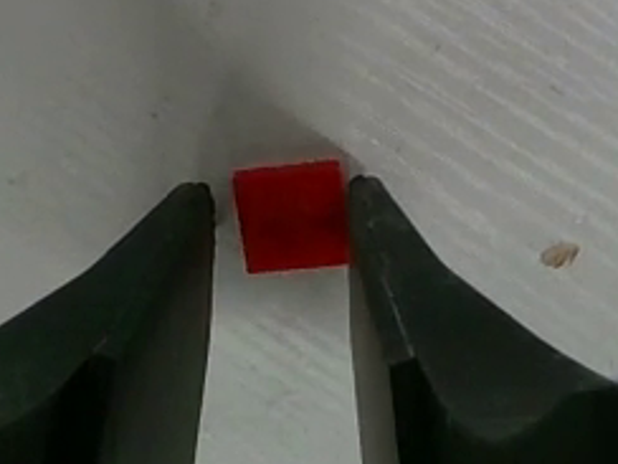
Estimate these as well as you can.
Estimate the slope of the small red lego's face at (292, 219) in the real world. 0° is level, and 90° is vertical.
1 degree
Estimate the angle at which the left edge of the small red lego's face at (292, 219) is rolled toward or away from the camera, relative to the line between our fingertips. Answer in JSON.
{"direction": "away", "degrees": 2}
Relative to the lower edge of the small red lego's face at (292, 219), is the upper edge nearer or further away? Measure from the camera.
Nearer
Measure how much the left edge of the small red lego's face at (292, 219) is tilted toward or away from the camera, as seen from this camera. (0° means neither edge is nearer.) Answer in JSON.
{"direction": "away", "degrees": 4}
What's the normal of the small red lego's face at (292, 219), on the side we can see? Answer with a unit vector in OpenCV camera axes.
(-0.05, 0.42, -0.91)
